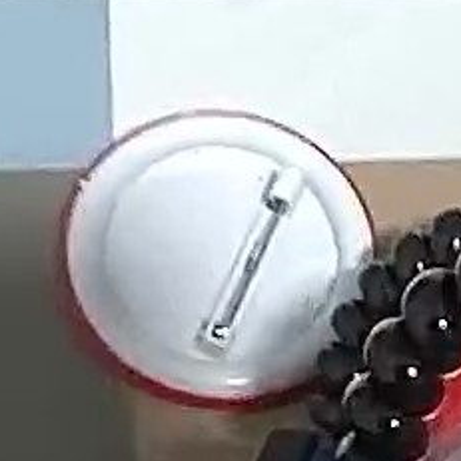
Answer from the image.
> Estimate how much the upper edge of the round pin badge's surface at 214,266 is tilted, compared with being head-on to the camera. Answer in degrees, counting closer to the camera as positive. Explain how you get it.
Normal (right, down, forward): (0.08, -0.46, -0.89)
Result: -26
